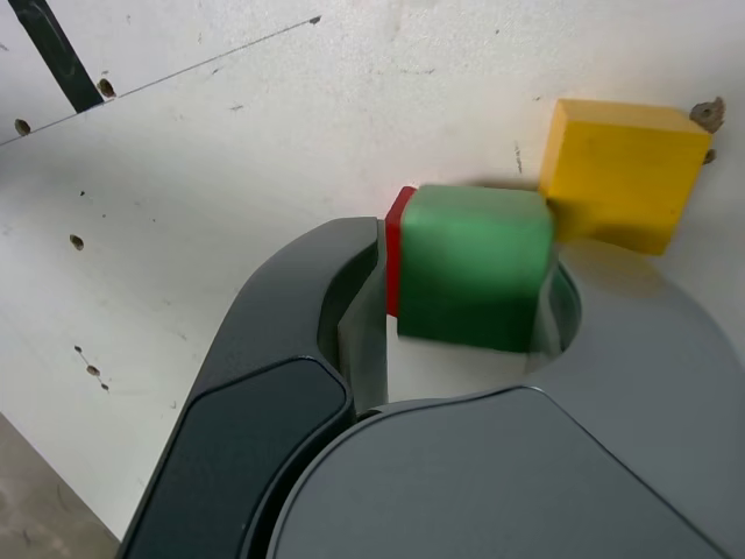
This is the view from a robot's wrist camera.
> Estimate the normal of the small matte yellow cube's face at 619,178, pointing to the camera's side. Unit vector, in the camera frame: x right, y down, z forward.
[-0.23, 0.48, -0.85]
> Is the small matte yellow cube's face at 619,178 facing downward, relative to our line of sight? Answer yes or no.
Yes.
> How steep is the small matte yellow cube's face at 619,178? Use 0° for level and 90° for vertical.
3 degrees.
